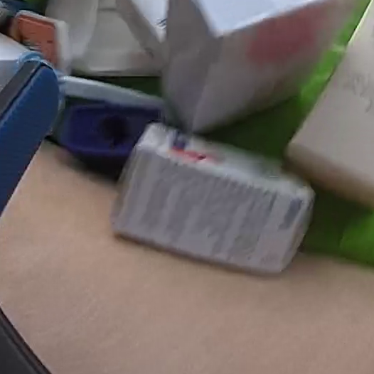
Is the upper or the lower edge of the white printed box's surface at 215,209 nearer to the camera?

Upper.

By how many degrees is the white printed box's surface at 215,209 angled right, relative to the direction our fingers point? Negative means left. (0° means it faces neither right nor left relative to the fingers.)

3

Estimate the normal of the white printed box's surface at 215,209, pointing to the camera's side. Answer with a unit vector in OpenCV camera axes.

(-0.08, 0.37, -0.93)

